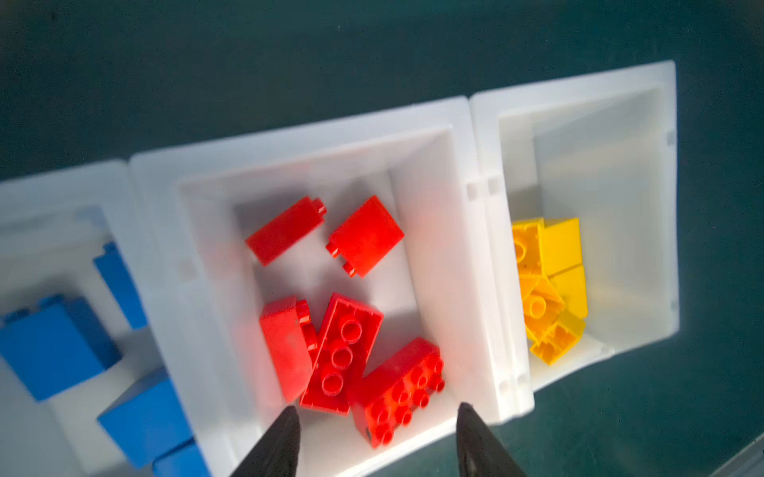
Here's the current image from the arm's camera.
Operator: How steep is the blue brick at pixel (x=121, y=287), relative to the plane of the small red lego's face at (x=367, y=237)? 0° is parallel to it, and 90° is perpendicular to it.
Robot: 8 degrees
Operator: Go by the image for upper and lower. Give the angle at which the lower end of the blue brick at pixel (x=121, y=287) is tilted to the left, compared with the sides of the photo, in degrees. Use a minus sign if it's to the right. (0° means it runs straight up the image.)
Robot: -25
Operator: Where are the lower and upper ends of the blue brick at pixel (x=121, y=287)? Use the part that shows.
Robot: (x=140, y=327) and (x=101, y=244)
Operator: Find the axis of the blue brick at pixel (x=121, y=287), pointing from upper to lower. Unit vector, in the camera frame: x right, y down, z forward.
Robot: [0.21, 0.95, 0.21]
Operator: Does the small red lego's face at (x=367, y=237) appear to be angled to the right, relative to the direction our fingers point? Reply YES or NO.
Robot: YES
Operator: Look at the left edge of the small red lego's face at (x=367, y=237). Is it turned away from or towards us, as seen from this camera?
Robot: towards
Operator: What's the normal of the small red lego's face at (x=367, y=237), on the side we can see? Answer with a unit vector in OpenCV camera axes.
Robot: [0.26, 0.00, -0.97]
